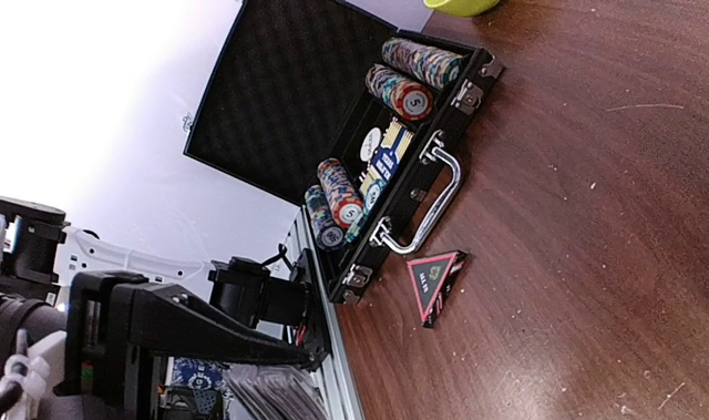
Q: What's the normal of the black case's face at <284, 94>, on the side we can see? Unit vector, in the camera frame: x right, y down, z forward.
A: (0.01, 0.38, -0.92)
